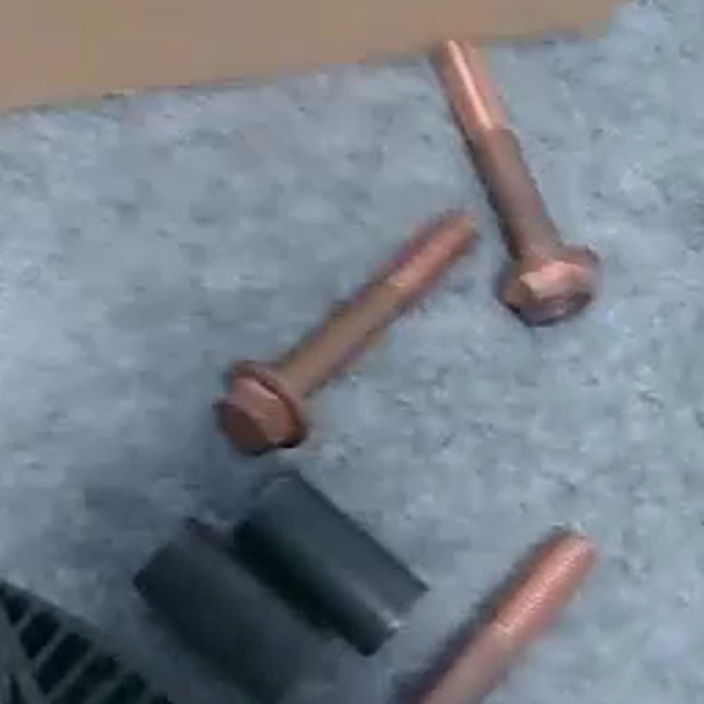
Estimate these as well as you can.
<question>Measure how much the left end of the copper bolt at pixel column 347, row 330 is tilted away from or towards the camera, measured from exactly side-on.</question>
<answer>38 degrees towards.</answer>
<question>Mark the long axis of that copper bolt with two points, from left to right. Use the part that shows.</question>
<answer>column 229, row 438 and column 471, row 215</answer>
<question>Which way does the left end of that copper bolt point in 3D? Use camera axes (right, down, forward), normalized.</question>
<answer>[-0.58, 0.56, -0.60]</answer>
